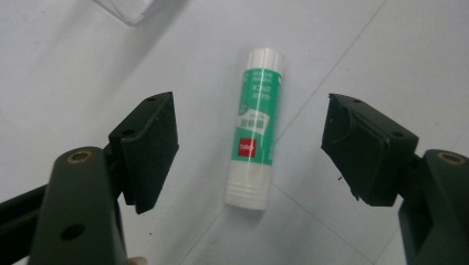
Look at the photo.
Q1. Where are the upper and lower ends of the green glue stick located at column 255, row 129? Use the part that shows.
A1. column 266, row 48 and column 245, row 208

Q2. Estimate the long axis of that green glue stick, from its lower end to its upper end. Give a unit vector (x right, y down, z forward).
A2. (0.14, -0.98, 0.14)

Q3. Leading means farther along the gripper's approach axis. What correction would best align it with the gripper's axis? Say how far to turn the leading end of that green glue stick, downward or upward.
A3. turn it 64 deg down

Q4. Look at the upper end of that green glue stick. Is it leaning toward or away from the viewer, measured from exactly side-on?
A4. away

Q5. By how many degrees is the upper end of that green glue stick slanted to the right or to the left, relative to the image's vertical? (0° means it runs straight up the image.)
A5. 7 deg right

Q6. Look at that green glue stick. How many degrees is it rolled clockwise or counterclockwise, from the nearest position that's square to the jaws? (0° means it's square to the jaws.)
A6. 9 deg CW

